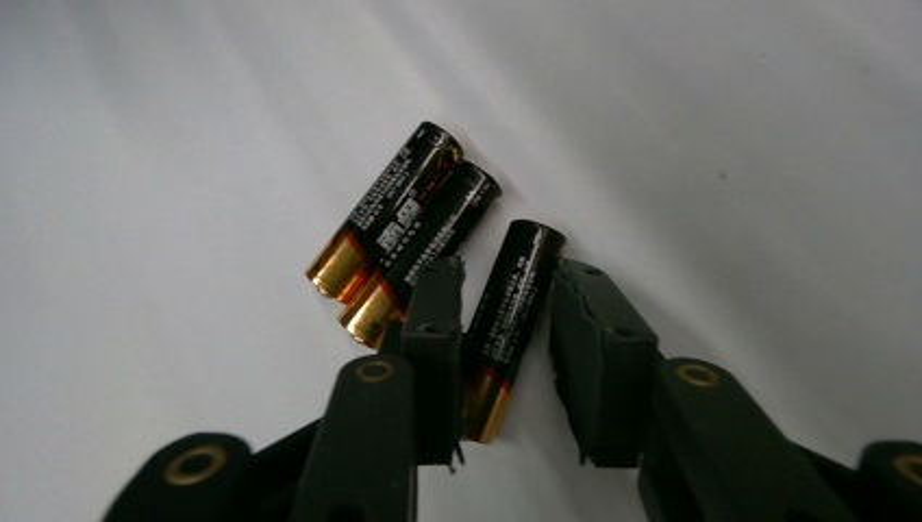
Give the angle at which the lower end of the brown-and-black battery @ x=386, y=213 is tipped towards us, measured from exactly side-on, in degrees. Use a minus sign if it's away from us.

-1

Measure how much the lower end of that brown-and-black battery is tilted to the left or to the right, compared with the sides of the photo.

38 deg left.

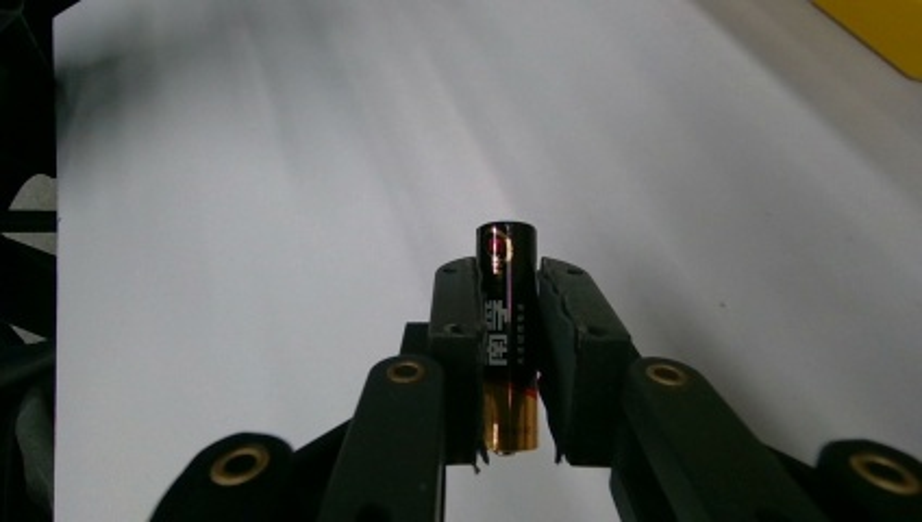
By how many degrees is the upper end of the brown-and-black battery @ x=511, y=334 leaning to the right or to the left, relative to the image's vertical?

2 deg left.

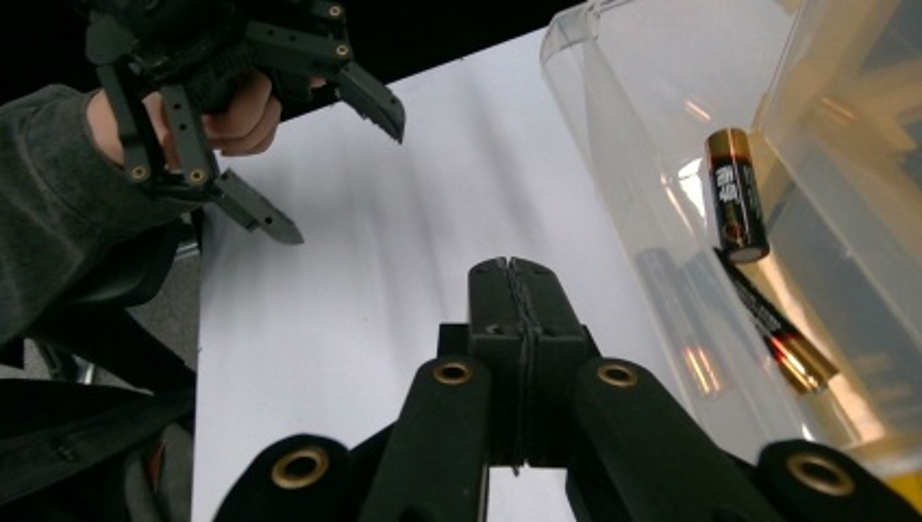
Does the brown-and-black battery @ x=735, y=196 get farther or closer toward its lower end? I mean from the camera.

Closer.

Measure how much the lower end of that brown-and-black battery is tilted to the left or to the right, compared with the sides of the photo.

10 deg right.

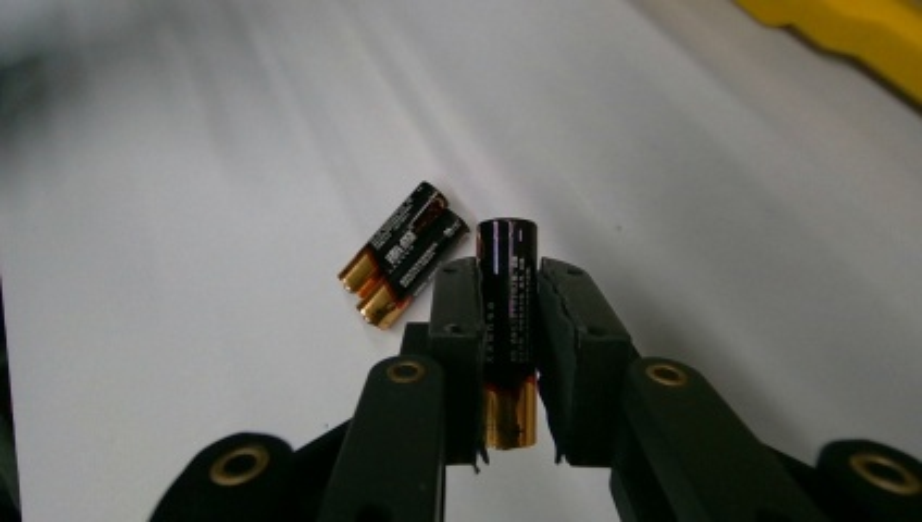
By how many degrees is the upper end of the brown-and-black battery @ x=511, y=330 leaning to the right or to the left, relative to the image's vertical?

0 deg.

